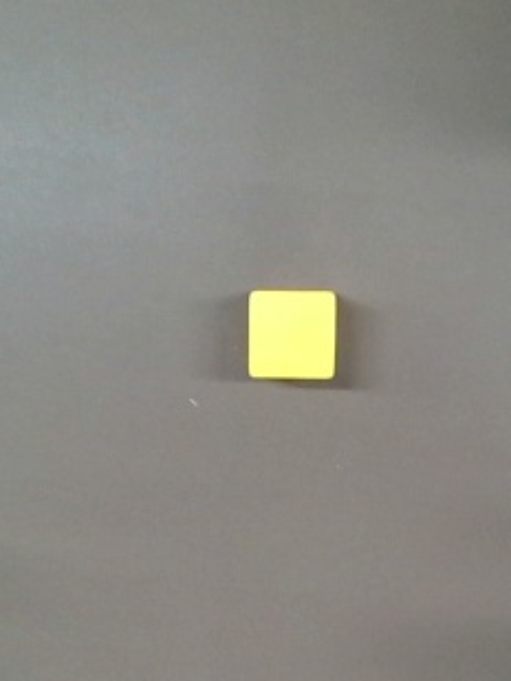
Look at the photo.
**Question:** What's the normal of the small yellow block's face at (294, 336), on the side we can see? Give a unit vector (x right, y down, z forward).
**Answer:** (-0.06, 0.02, -1.00)

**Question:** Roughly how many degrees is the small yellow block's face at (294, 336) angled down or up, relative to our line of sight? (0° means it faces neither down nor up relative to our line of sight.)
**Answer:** 1 degree down.

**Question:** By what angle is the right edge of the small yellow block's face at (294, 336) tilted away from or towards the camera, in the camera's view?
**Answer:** 1 degree towards.

